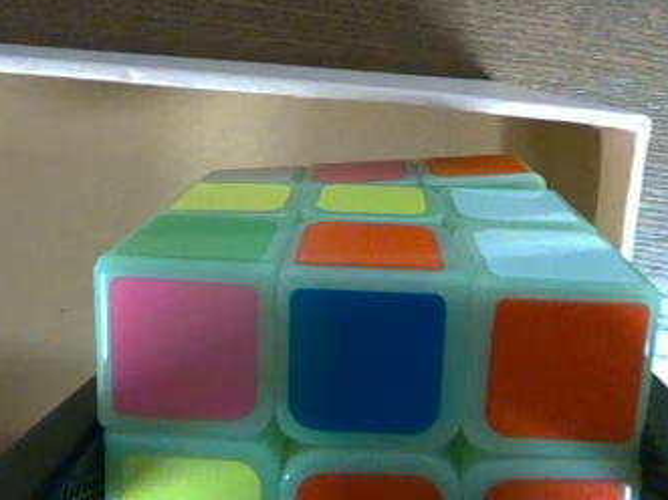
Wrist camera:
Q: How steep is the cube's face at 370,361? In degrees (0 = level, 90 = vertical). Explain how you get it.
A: Normal (right, down, forward): x=-0.06, y=0.29, z=-0.95
Up: x=0.00, y=0.29, z=-0.96
Result: 4°
